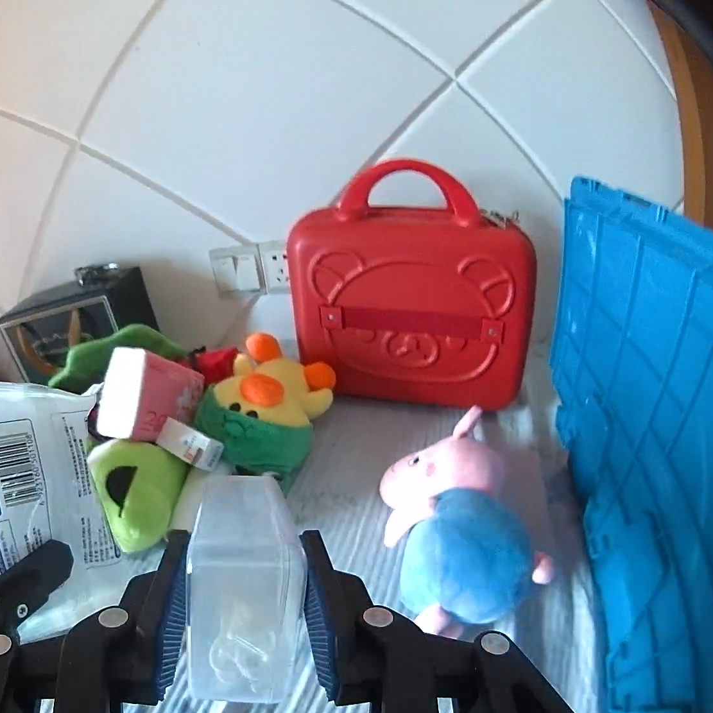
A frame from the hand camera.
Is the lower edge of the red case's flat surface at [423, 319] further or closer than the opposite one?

Further.

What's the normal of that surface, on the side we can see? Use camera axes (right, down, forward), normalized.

(-0.18, 0.44, -0.88)

